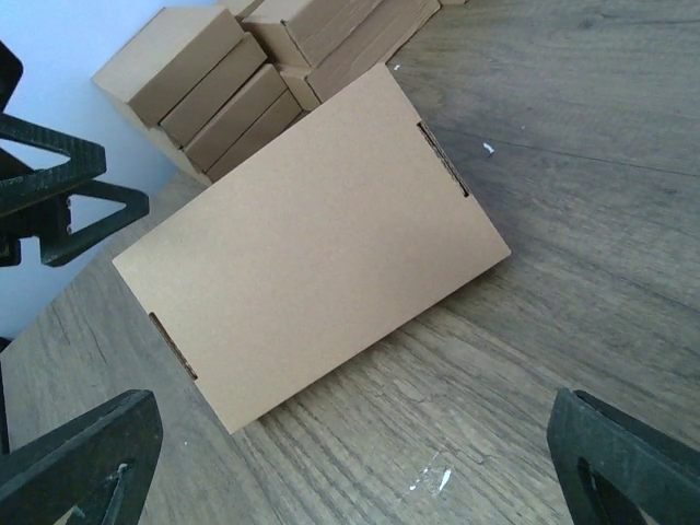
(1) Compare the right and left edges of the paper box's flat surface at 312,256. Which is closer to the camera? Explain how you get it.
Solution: Normal (right, down, forward): [-0.07, 0.08, -0.99]
Result: The right edge
